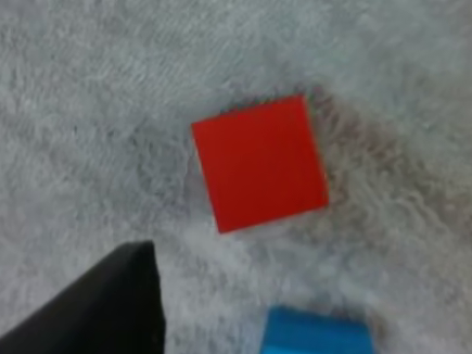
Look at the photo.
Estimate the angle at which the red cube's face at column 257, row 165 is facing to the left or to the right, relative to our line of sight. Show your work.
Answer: Normal (right, down, forward): (-0.09, 0.10, -0.99)
Result: Left by 3 degrees.
